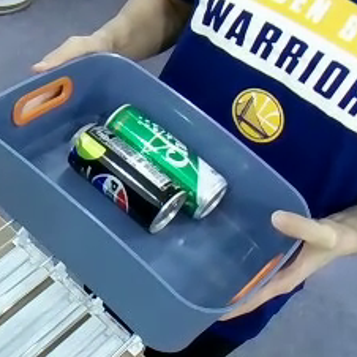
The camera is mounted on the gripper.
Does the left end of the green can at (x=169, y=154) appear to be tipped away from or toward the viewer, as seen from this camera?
Away from the viewer
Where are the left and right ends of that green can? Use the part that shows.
(x=115, y=111) and (x=221, y=200)
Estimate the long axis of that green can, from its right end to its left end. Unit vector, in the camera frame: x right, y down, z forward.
(-0.75, -0.65, 0.15)
